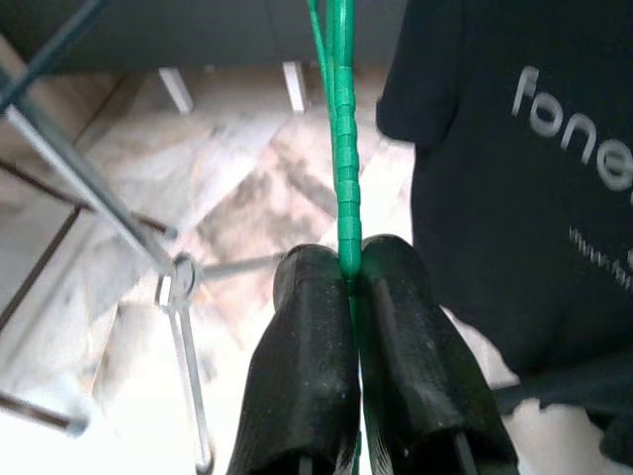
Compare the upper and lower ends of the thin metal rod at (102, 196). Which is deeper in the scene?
Lower.

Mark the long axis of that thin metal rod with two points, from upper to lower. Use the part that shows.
(16, 103) and (172, 274)

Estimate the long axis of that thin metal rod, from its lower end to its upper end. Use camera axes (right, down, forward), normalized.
x=-0.22, y=-0.61, z=-0.76

